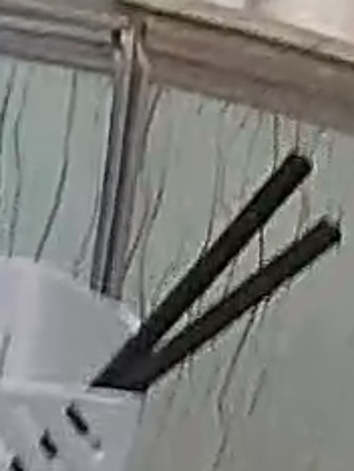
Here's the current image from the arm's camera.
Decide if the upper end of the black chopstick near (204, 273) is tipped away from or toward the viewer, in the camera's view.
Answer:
toward
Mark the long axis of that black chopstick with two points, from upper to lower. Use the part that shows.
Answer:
(305, 156) and (99, 389)
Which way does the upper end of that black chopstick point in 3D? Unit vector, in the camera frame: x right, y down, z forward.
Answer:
(0.64, -0.72, -0.28)
